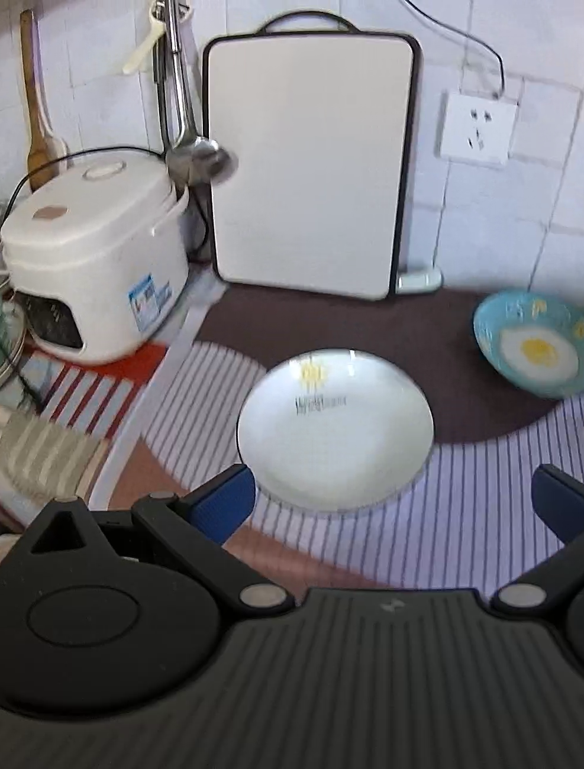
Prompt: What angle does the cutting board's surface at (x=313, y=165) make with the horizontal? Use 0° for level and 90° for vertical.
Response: 81°

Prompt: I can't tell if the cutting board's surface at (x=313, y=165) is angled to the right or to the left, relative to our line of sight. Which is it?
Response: to the left

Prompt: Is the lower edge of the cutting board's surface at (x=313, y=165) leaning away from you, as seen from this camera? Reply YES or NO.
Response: YES

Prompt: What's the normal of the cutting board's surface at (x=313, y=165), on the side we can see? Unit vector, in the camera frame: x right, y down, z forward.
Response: (-0.30, 0.64, -0.71)

